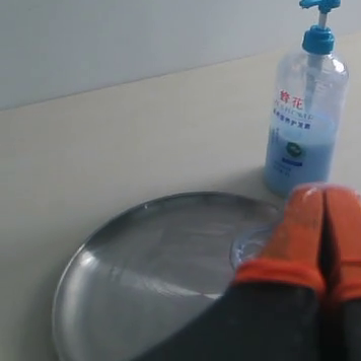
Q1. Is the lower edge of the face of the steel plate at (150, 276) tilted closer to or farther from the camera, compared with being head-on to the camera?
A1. closer to the camera

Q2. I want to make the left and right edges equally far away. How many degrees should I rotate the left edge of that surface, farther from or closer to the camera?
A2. turn it 3° closer to the camera

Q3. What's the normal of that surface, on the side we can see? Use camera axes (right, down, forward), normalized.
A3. [0.01, -0.74, -0.67]

